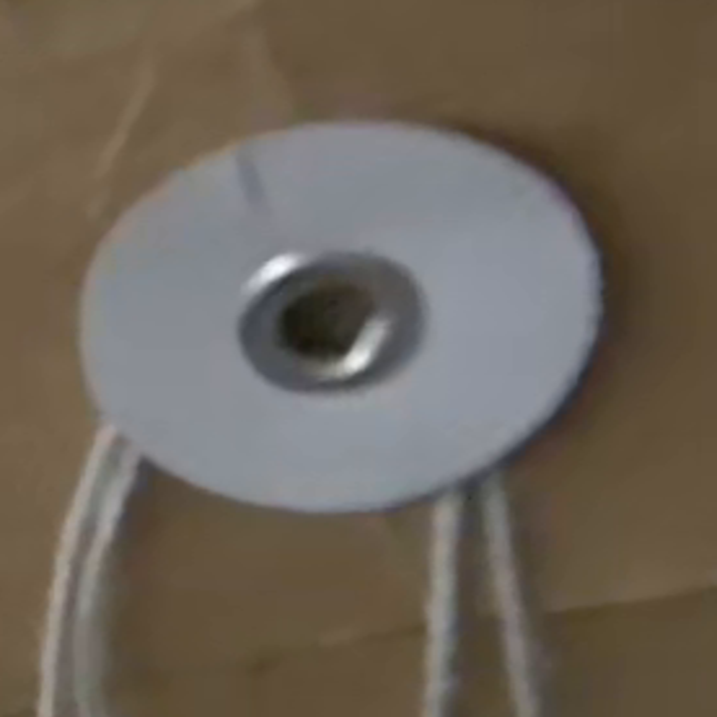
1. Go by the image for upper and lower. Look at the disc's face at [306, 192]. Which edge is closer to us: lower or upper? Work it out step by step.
Normal (right, down, forward): (0.12, 0.64, -0.76)
Result: Upper
